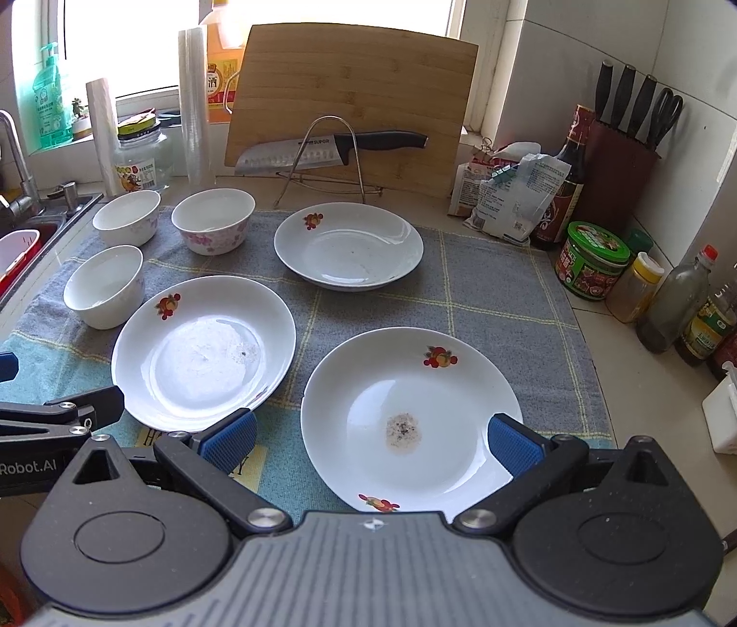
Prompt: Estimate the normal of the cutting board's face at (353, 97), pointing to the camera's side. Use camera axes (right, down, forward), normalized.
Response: (-0.14, 0.38, -0.92)

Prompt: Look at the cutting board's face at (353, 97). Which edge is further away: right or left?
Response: the left edge

